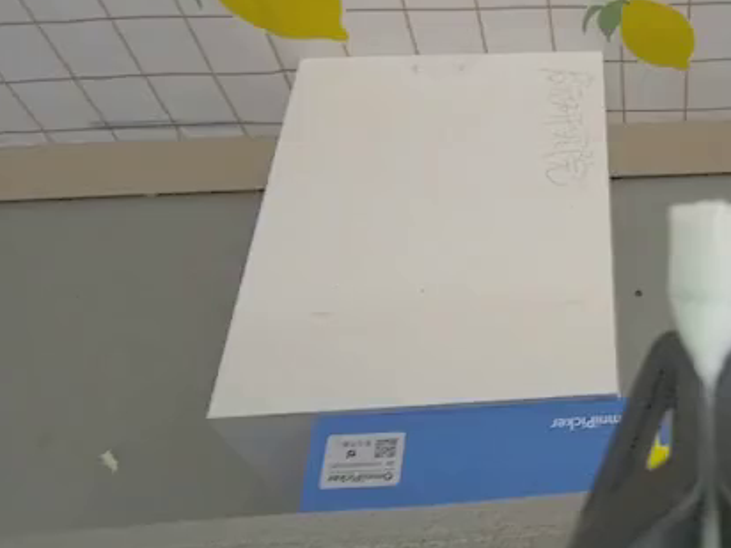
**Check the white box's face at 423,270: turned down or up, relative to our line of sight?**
Up

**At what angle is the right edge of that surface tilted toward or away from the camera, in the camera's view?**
Toward the camera by 15 deg

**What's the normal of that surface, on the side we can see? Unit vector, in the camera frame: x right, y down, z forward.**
[-0.25, -0.59, -0.77]

